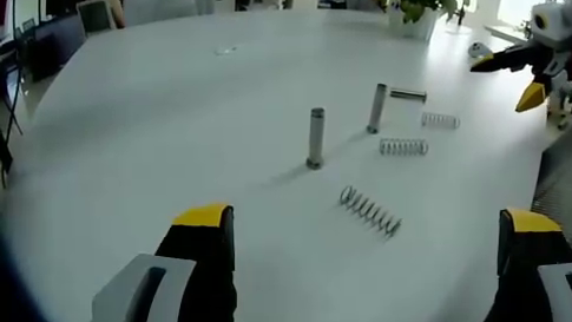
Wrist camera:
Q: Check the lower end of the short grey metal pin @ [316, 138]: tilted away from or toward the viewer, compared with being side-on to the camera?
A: away
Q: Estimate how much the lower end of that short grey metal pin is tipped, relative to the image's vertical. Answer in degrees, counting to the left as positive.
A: 3
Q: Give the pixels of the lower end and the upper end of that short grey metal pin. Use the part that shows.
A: [314, 169] and [318, 107]
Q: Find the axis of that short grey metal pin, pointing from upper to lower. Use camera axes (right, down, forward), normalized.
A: (0.03, 0.73, 0.68)
